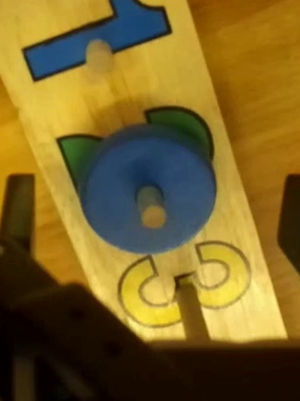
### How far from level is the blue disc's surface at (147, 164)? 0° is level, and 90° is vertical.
2°

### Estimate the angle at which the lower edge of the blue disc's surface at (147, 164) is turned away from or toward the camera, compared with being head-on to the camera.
24° away from the camera

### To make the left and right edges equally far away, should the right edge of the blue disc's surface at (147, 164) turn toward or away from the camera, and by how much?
turn it 5° toward the camera

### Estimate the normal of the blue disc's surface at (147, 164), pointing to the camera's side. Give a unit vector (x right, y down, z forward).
x=0.09, y=0.45, z=-0.89

